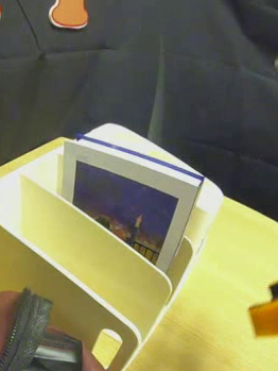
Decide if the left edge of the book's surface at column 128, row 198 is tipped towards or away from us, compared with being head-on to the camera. Away.
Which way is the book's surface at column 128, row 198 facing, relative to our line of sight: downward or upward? Down.
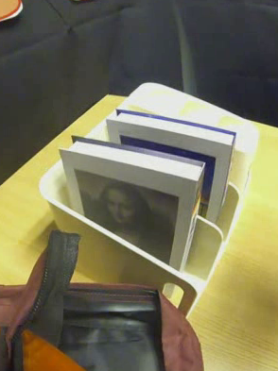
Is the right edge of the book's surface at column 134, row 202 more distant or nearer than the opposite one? Nearer.
